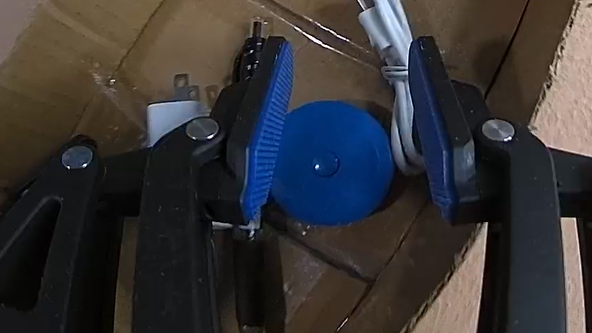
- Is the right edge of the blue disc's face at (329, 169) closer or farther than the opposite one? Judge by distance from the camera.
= closer
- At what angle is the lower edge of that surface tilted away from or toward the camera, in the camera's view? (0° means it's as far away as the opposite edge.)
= away from the camera by 1 degree
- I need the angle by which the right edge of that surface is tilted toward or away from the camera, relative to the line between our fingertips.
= toward the camera by 7 degrees
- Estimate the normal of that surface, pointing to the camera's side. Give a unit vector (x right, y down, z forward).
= x=-0.24, y=0.01, z=-0.97
